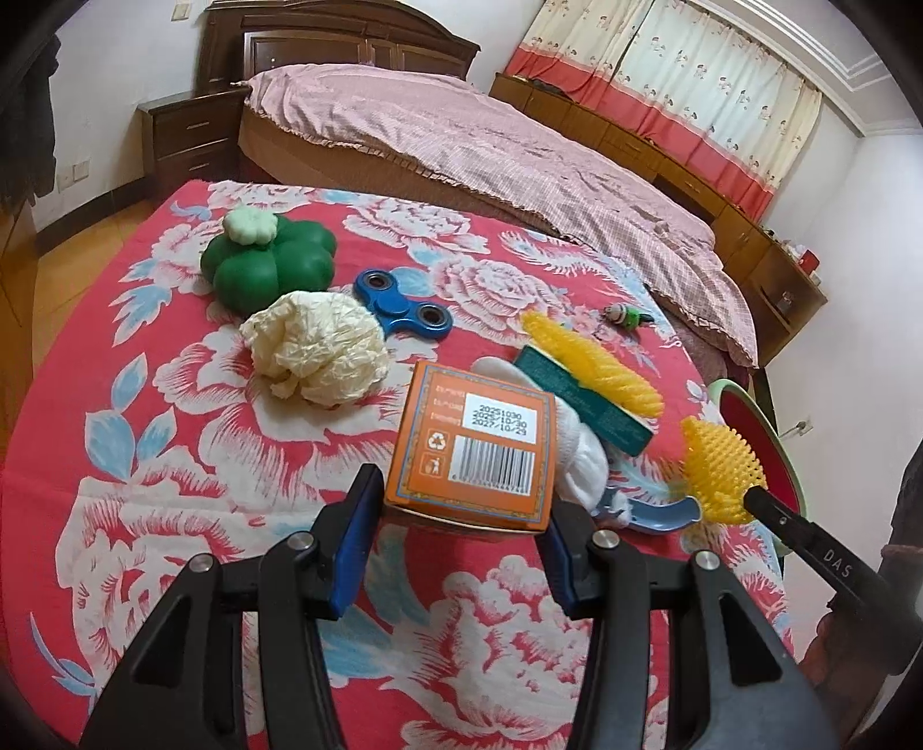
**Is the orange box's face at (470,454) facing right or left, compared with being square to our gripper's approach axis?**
Right.

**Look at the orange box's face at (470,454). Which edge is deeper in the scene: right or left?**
The right edge.

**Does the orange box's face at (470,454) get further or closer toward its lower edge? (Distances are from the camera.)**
Closer.

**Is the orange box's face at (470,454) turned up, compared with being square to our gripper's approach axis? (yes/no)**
Yes.

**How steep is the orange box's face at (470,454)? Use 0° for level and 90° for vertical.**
13°.

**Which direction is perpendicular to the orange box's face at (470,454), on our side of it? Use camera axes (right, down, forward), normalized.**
[0.19, -0.48, -0.85]

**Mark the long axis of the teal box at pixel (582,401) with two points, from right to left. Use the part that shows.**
(643,450) and (519,353)

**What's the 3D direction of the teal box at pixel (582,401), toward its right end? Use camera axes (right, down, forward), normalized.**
[0.81, 0.59, -0.04]

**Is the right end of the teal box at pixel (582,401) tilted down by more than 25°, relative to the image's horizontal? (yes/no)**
Yes.

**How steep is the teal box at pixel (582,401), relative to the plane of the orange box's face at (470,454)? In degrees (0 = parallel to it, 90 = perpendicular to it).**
5°.

